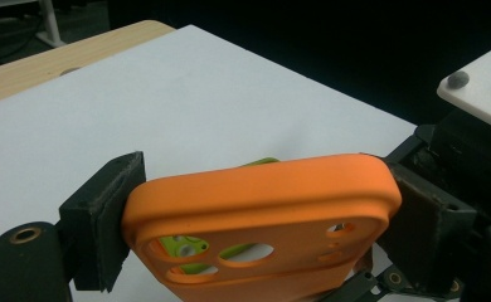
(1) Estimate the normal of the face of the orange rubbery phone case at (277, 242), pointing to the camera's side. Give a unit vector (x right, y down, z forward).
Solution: (0.09, 0.72, -0.69)
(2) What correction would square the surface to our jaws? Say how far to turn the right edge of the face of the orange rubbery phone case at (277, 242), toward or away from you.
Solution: turn it toward me by 2 degrees
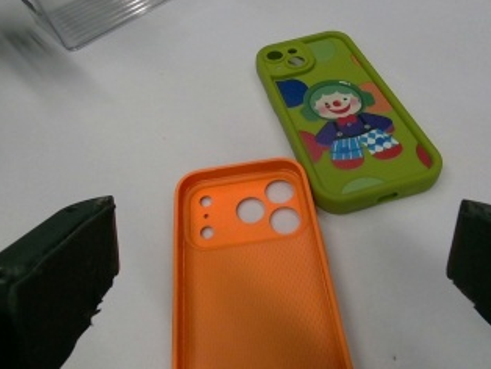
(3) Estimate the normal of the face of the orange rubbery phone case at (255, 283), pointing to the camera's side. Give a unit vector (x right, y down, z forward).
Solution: (-0.14, -0.55, -0.82)
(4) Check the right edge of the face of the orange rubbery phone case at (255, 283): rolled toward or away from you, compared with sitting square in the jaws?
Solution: toward me
